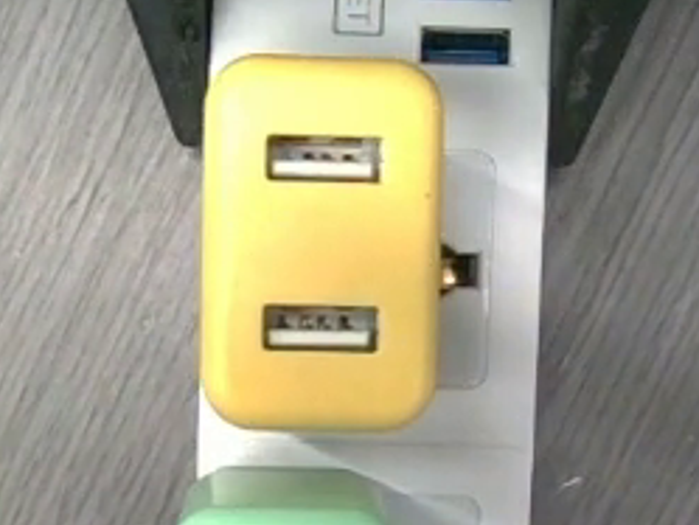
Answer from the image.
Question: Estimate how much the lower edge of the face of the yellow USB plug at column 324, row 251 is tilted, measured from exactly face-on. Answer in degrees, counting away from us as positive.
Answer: -4

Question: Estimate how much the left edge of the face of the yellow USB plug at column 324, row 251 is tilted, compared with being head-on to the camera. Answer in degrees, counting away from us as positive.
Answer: -2

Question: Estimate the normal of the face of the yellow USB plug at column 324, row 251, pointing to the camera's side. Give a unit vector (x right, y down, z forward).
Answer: [0.06, -0.06, -1.00]

